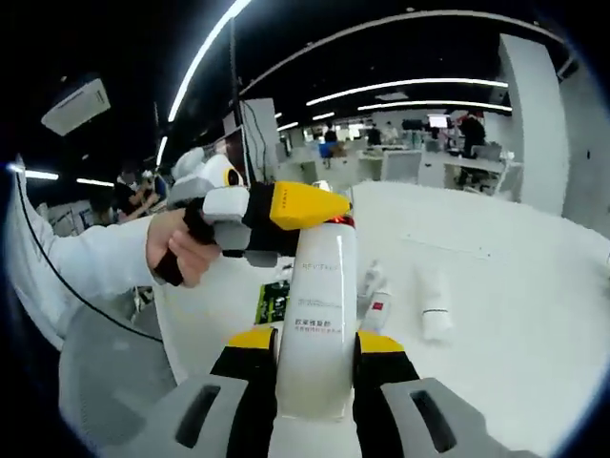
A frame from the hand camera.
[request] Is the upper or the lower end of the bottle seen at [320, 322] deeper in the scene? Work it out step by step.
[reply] Ends: upper [329, 223]; lower [309, 419]
Axis, lower to upper (right, down, forward): x=0.13, y=-0.81, z=0.58
Result: upper
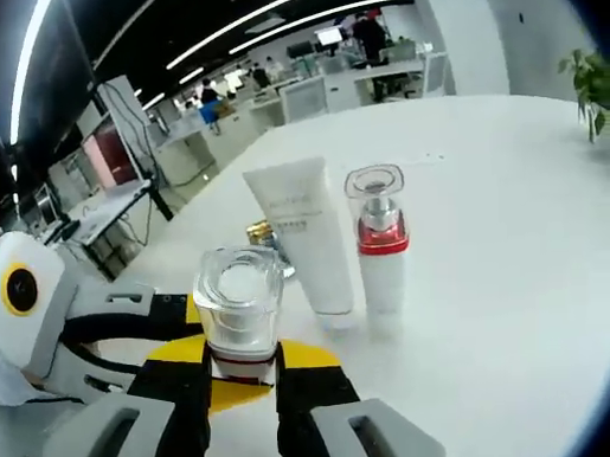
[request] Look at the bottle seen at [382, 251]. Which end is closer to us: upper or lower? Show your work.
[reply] Ends: lower [381, 337]; upper [372, 165]
Axis, upper to lower (right, down, forward): x=0.23, y=0.84, z=0.48
Result: upper
